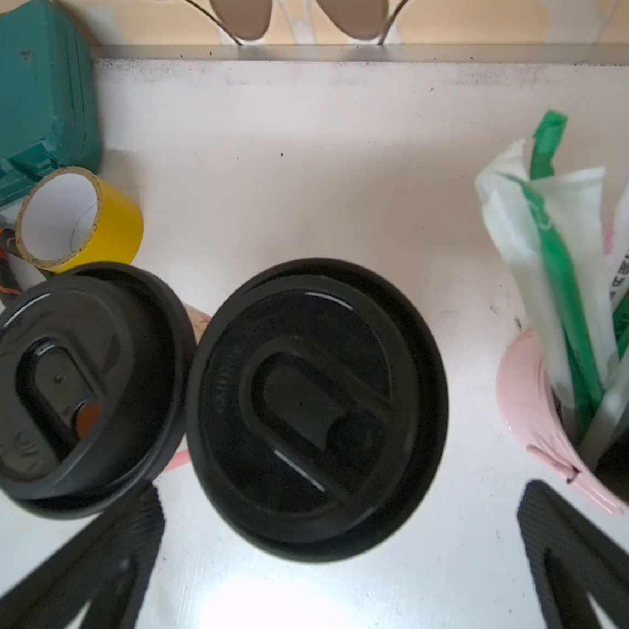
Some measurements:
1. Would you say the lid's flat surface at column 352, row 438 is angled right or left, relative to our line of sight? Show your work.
Normal (right, down, forward): x=-0.27, y=-0.11, z=-0.96
Result: Left.
